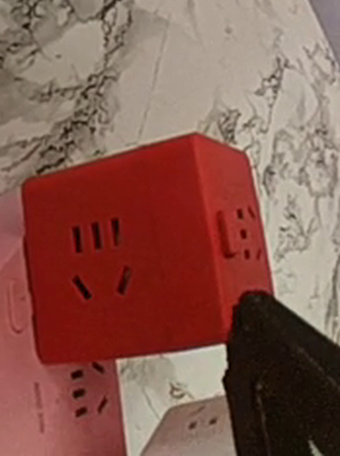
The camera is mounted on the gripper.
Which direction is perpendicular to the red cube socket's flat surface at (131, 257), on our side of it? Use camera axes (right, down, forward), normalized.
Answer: (-0.34, -0.01, -0.94)
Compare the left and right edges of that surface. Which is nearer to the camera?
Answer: Right
